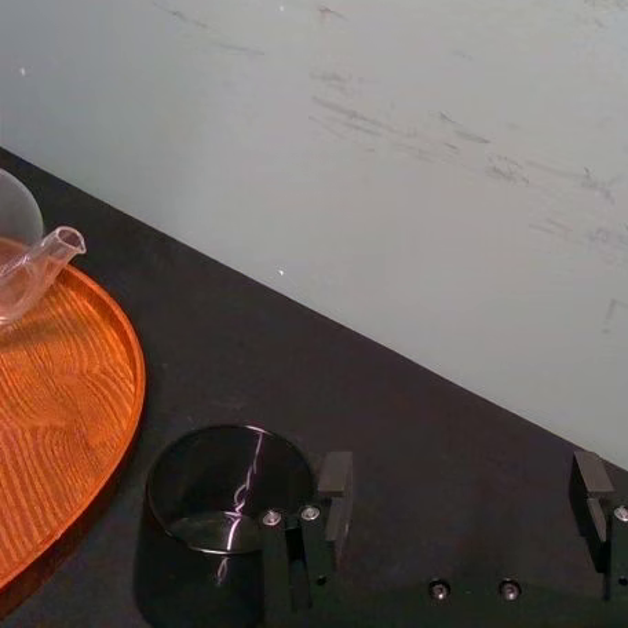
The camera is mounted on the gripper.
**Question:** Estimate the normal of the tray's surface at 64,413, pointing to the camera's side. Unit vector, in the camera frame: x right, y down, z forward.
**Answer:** (0.23, -0.82, -0.52)

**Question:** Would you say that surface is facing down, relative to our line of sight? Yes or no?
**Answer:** no

